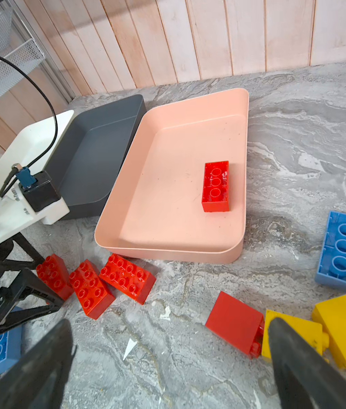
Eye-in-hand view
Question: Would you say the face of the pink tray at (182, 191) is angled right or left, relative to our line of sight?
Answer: left

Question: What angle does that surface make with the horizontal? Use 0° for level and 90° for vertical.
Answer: 0 degrees

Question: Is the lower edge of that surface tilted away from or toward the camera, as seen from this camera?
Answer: toward the camera

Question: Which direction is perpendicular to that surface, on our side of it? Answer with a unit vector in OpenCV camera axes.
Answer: [-0.33, -0.58, -0.74]

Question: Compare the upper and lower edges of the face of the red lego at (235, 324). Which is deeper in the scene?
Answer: the upper edge

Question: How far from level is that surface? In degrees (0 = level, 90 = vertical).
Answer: 0 degrees

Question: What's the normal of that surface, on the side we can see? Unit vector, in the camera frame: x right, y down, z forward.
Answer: [-0.33, -0.58, -0.74]

